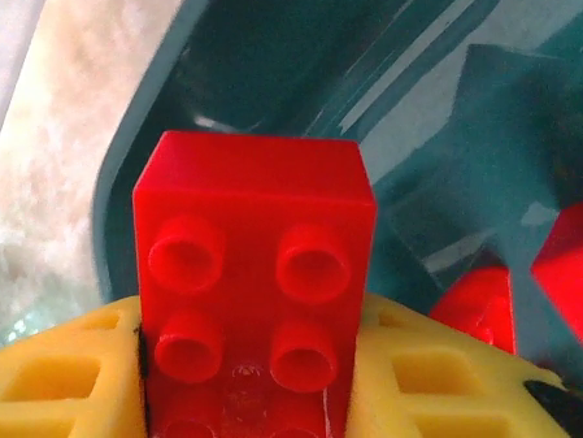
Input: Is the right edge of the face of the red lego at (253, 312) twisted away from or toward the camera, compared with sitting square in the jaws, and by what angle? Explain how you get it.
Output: Normal (right, down, forward): (0.02, 0.43, -0.90)
Line between the fingertips: (1.00, -0.01, 0.10)
Result: 4° toward the camera
